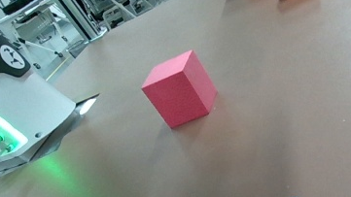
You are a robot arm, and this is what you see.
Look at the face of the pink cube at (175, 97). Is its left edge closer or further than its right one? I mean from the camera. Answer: further
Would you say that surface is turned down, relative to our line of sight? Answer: yes
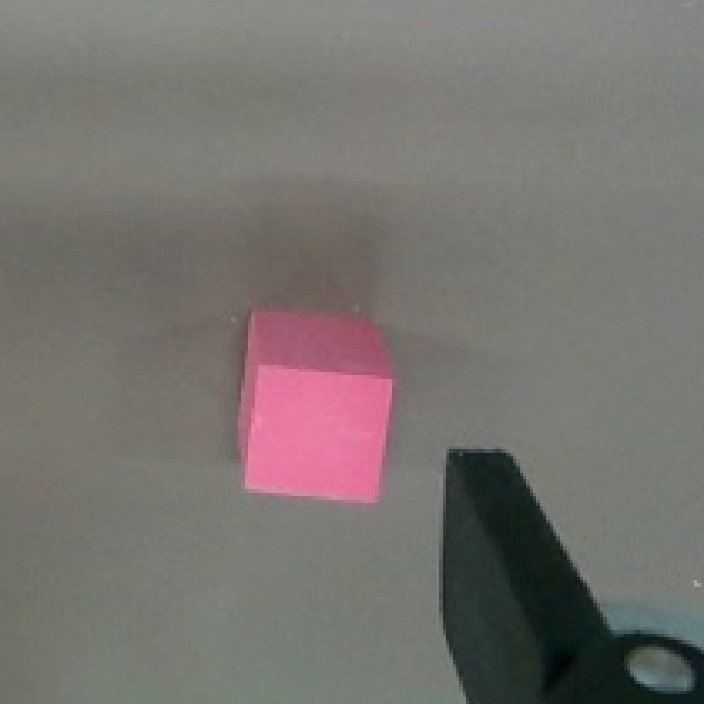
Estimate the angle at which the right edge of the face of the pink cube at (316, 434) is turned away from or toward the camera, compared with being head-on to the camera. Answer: away from the camera by 4°
